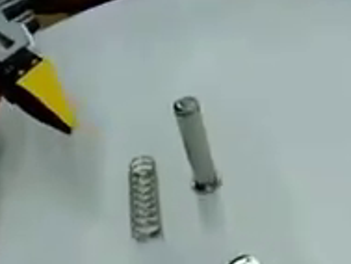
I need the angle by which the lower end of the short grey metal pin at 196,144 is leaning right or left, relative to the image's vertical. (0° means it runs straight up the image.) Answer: Right by 15°
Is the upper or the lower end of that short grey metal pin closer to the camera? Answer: The upper end
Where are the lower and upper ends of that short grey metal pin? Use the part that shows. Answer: 209,191 and 183,97
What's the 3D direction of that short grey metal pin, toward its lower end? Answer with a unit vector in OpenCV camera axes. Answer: x=0.25, y=0.73, z=0.63
